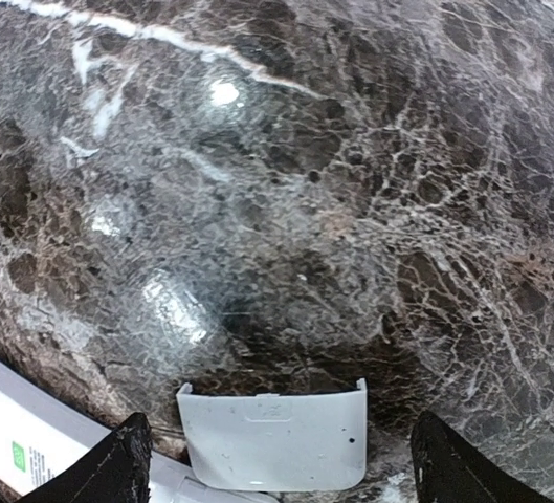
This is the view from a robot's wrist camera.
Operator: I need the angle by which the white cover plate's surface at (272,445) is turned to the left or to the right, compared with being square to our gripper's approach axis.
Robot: 6° left
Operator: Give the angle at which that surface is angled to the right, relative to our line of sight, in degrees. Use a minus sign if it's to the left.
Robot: -8
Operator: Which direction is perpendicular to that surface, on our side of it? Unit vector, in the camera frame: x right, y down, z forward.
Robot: [-0.11, 0.04, -0.99]
